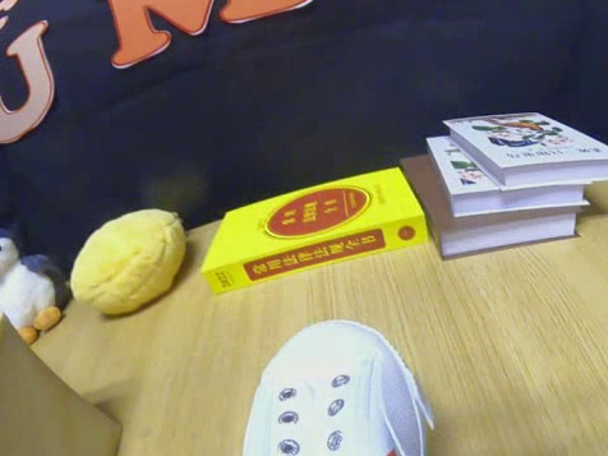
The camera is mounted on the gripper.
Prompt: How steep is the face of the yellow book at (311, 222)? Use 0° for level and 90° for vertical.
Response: 2°

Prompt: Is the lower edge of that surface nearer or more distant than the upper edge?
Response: nearer

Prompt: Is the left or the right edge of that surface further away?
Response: left

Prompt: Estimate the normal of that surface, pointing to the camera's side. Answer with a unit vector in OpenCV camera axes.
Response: [-0.32, -0.84, -0.44]

